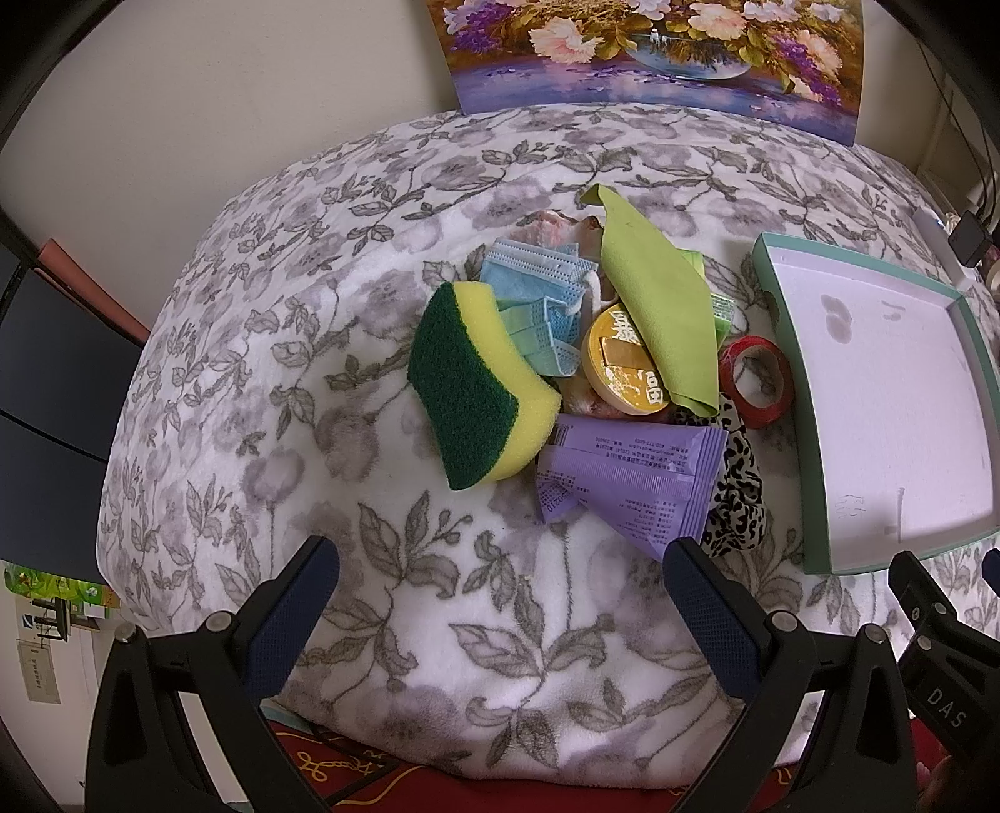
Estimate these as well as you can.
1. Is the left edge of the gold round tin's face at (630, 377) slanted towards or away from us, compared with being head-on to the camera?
towards us
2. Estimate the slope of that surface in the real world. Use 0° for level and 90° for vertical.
32 deg
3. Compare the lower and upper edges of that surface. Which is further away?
the upper edge
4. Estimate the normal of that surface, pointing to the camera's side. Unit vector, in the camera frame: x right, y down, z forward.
[0.32, -0.24, -0.92]
